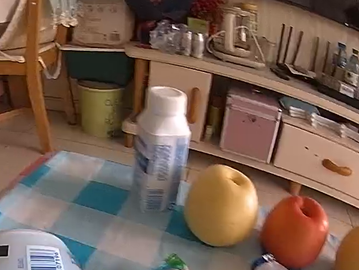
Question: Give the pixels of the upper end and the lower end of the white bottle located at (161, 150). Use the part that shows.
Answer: (167, 86) and (151, 213)

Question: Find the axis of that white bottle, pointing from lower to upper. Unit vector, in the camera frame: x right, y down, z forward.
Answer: [0.16, -0.93, -0.32]

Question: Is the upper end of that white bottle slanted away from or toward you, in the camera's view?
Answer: Toward.

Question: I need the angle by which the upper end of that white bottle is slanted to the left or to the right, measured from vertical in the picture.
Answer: 7 degrees right.

